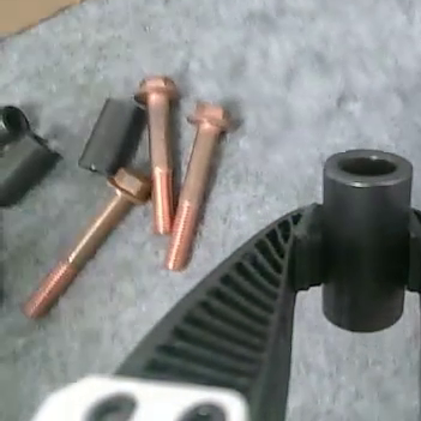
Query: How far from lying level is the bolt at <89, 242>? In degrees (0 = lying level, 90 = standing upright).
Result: 4°
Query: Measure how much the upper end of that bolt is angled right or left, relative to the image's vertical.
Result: 38° right
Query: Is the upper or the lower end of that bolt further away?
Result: The lower end
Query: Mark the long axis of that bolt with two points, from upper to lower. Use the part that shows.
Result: <142, 174> and <30, 318>
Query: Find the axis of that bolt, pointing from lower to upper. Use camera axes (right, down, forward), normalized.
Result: [0.57, -0.81, -0.15]
